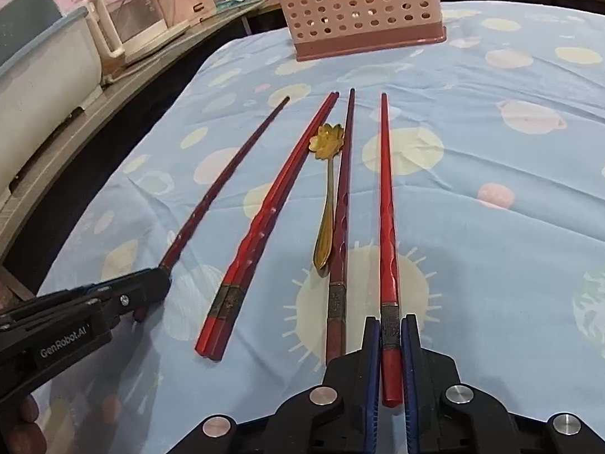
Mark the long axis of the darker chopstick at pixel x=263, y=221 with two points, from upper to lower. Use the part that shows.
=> x=334, y=91 and x=207, y=358
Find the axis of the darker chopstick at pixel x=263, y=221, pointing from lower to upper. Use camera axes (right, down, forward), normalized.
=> (0.30, -0.75, 0.59)
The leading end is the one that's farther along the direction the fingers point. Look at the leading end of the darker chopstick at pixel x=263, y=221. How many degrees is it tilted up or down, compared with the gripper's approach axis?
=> Up by 37 deg.
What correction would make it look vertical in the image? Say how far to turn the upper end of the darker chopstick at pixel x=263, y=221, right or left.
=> Turn it left by 25 deg.
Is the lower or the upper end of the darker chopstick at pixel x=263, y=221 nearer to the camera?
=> The lower end.
